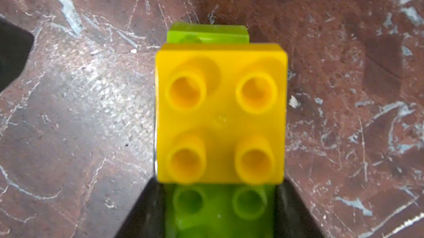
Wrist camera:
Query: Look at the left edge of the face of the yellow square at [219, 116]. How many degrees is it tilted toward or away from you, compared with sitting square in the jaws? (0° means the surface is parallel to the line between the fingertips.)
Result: 1° toward.
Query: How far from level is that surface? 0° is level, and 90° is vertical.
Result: 7°.
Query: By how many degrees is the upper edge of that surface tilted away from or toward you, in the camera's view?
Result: 19° toward.
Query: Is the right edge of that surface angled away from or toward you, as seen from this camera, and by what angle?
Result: 1° away.
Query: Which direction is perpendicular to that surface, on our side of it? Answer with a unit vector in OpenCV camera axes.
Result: (0.00, 0.33, -0.94)
